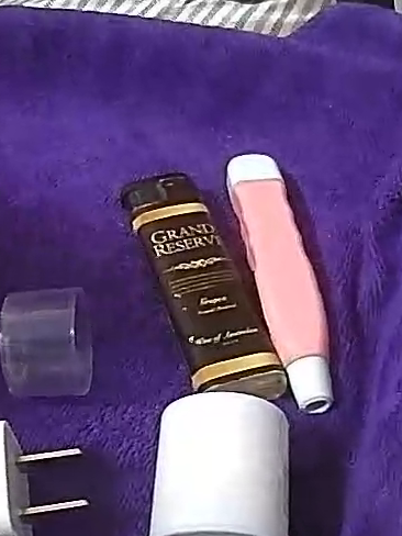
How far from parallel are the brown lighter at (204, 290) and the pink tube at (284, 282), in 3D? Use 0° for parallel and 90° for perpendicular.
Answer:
10 degrees
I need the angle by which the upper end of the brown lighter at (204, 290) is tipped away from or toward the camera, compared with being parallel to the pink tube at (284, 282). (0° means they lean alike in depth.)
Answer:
toward by 2 degrees
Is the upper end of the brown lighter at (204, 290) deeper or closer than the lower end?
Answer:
deeper
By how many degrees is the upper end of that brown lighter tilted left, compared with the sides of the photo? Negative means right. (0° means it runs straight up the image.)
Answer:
23
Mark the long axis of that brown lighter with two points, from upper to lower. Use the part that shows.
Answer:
(152, 173) and (253, 408)
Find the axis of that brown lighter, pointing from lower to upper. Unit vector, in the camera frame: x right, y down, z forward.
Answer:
(-0.32, -0.72, 0.61)
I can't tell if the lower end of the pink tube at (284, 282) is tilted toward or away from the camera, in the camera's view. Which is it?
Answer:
toward
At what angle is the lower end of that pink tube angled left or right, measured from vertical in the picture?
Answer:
right by 15 degrees
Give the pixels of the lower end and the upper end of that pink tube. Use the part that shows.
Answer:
(318, 413) and (246, 153)
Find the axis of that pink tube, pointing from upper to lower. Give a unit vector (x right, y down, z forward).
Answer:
(0.14, 0.76, -0.64)
